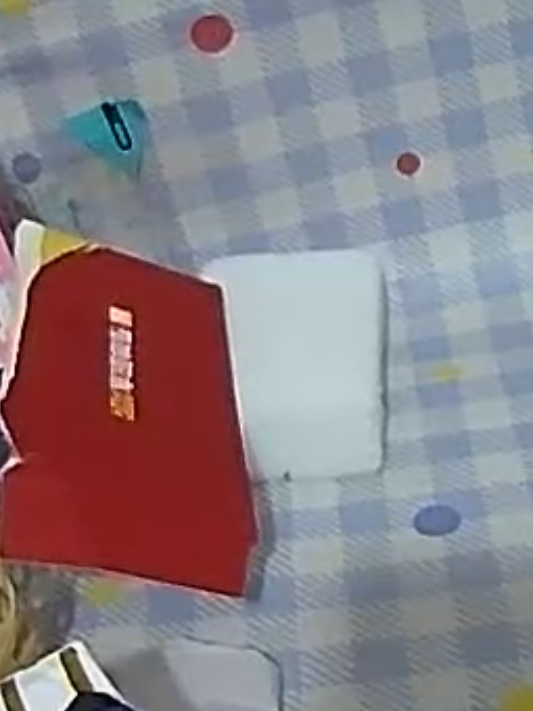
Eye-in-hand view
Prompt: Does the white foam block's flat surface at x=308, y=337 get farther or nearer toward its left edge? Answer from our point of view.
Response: farther

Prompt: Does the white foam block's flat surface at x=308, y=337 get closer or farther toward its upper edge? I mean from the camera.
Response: farther

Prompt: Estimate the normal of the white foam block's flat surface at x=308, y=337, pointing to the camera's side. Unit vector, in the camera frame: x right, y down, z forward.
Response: [-0.14, -0.79, -0.60]

